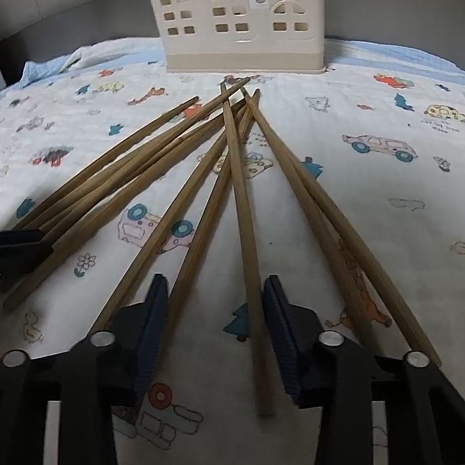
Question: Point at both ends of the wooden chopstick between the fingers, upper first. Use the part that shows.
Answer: (x=227, y=100) and (x=265, y=416)

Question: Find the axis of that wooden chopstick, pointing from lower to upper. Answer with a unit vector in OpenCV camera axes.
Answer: [-0.07, -0.80, 0.60]

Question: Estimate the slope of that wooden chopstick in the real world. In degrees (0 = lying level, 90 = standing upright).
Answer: 2°

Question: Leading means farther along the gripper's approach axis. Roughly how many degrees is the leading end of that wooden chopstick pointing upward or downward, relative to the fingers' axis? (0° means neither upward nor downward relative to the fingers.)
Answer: 33° up

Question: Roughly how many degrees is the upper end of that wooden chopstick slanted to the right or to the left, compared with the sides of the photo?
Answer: 7° left

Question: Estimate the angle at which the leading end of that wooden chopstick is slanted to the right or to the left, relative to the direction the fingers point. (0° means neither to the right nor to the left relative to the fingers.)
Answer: 2° left

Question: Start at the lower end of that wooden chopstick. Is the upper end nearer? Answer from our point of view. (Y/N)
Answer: N

